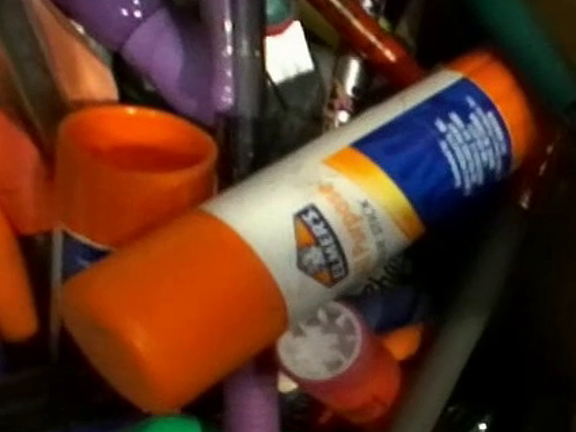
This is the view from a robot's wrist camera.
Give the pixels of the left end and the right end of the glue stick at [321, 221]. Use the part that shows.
[92, 364] and [527, 93]
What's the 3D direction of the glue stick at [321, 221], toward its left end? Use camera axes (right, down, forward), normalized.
[-0.77, 0.50, -0.40]
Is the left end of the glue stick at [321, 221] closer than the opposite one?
yep
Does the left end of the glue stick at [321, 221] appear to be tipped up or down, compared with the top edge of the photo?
down
